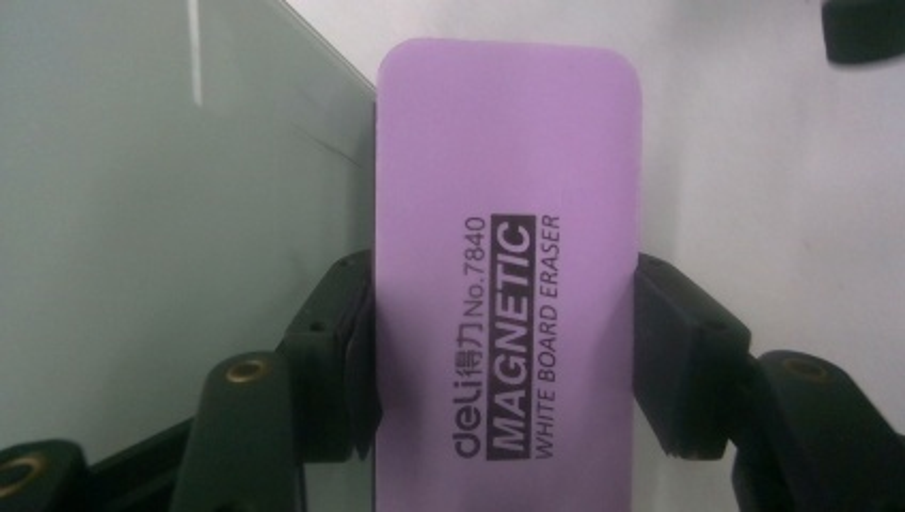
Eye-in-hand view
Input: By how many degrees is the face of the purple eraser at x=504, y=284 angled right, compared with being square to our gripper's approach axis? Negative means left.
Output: 5
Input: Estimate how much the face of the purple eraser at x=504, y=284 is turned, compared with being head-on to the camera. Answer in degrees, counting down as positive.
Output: 6
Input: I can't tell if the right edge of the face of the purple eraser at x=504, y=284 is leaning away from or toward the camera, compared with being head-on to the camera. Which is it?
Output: away from the camera
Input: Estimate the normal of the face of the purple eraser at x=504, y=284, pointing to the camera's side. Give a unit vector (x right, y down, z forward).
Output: x=0.08, y=0.04, z=-1.00
